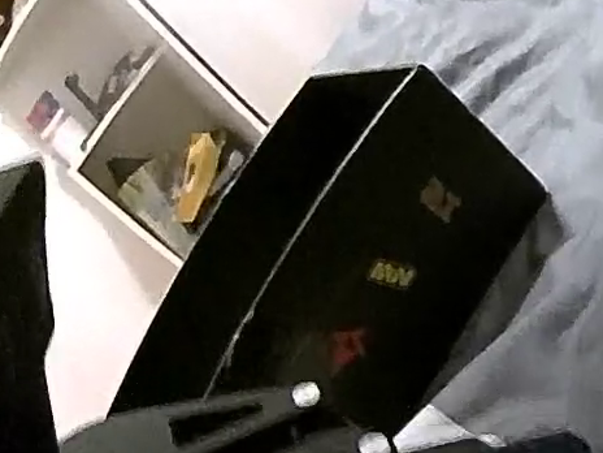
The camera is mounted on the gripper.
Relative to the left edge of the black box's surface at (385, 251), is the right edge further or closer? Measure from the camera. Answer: Further
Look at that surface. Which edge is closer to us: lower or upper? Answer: Upper
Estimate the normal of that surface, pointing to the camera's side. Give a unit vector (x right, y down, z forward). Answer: (0.29, 0.12, -0.95)
